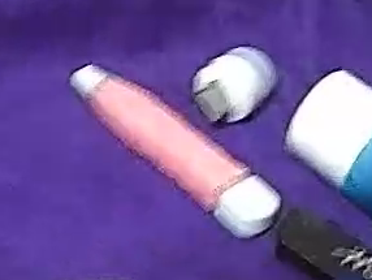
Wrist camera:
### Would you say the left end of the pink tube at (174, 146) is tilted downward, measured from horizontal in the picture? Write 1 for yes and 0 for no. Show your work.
Ends: left (76, 73); right (270, 222)
Result: 0

